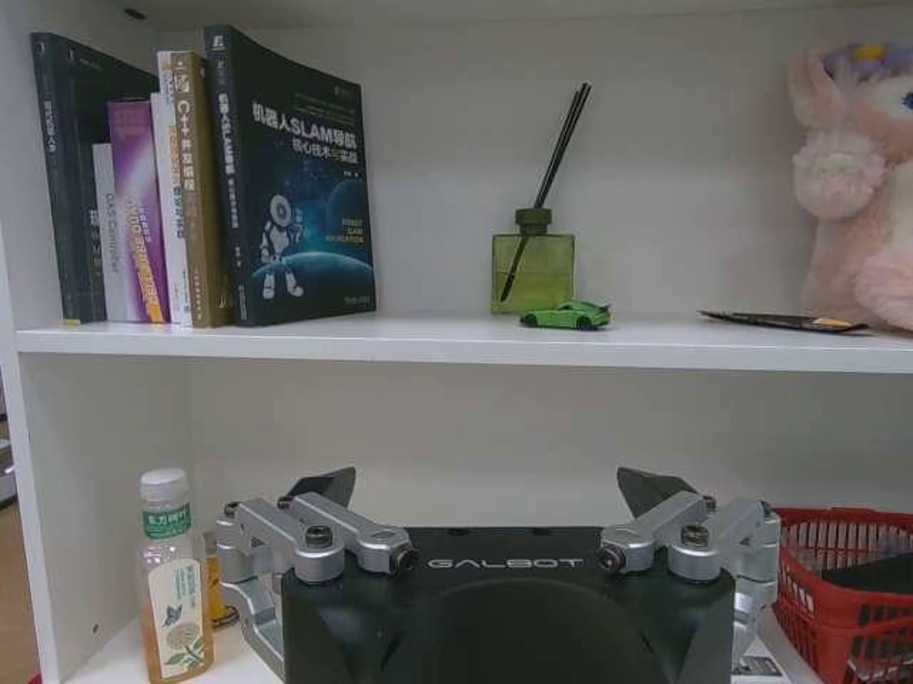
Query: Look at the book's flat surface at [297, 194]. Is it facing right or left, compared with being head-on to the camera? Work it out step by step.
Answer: Normal (right, down, forward): [0.89, -0.01, -0.46]
Result: right
